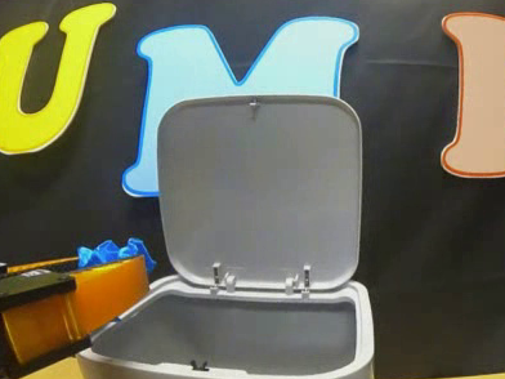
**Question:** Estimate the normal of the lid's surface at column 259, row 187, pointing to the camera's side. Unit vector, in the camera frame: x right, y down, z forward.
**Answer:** [-0.25, 0.17, -0.95]

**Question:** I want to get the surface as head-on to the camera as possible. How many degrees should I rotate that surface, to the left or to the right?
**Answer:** Turn it to the right by 14 degrees.

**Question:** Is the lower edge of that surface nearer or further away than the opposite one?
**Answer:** Further away.

